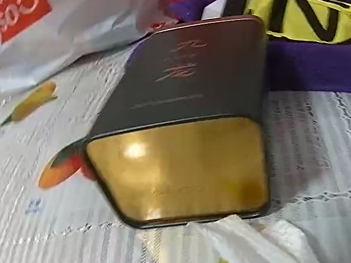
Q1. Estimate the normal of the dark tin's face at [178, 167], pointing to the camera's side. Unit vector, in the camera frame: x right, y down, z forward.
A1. x=-0.16, y=0.62, z=-0.77

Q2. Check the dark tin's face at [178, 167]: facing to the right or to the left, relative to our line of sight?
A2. left

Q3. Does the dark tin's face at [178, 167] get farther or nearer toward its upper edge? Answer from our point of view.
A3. nearer

